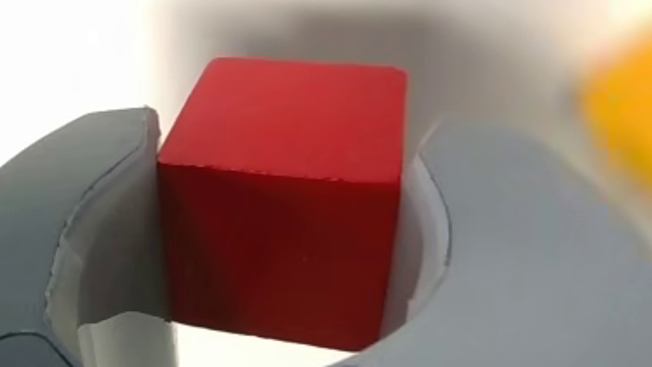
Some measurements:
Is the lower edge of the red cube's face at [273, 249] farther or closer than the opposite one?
farther
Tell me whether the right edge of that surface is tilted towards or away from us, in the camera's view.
towards
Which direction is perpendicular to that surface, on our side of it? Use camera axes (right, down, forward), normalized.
(-0.08, 0.48, -0.87)
